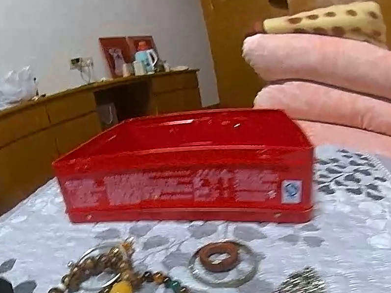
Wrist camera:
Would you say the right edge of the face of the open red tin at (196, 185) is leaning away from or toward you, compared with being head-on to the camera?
Toward
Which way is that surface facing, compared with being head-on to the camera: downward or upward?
Down
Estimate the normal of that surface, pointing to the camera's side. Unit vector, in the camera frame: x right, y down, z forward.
(-0.15, 0.24, -0.96)
